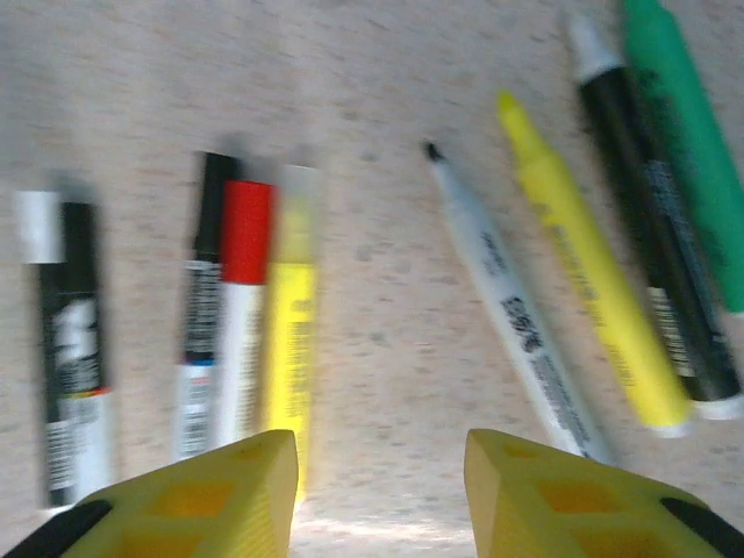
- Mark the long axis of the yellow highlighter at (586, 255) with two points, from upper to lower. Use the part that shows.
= (499, 94) and (680, 436)
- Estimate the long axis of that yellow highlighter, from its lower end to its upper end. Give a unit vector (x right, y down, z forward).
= (-0.43, -0.90, 0.10)
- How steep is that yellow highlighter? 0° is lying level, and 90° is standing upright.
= 2 deg
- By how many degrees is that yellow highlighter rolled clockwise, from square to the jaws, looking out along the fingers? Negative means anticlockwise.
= -29
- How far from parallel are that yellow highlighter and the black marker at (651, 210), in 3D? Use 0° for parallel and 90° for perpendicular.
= 8 deg
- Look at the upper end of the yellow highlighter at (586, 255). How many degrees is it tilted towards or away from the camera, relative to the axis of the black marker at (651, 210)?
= 0 deg
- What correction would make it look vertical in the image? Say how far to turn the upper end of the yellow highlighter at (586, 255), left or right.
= turn it right by 28 deg
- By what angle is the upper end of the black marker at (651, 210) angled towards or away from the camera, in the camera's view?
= 0 deg
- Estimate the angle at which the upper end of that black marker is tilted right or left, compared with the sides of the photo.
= left by 20 deg
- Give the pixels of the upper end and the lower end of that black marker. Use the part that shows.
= (577, 10) and (727, 419)
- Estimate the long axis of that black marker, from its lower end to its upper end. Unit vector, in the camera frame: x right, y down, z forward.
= (-0.32, -0.95, 0.05)
